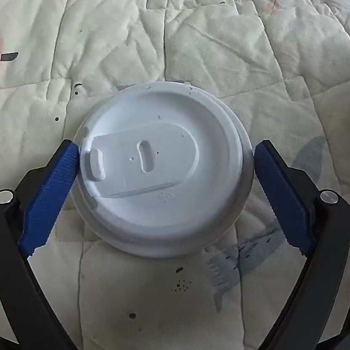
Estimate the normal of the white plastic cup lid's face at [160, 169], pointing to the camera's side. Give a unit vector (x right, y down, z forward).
[0.01, -0.21, -0.98]
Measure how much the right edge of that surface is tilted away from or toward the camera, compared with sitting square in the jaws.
2° toward
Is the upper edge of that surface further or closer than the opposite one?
Further
